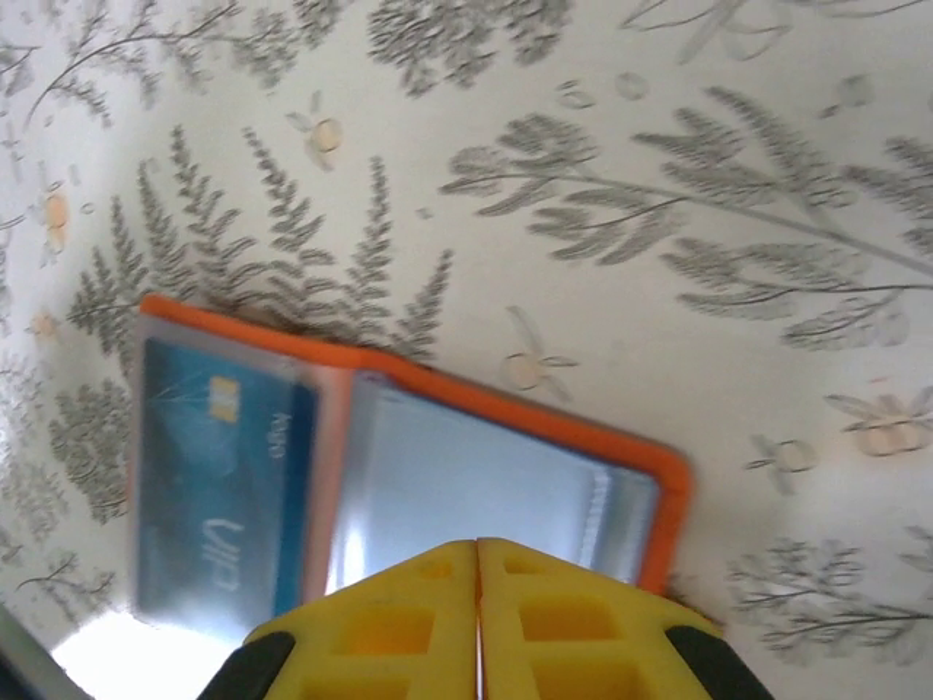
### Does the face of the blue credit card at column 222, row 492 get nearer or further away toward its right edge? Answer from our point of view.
Nearer.

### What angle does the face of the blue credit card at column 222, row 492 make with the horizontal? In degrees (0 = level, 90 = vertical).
8°.

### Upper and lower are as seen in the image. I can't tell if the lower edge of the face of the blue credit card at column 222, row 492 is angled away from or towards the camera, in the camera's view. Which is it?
Away from the camera.

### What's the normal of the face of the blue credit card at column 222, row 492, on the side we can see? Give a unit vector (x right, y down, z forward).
[-0.35, 0.17, -0.92]

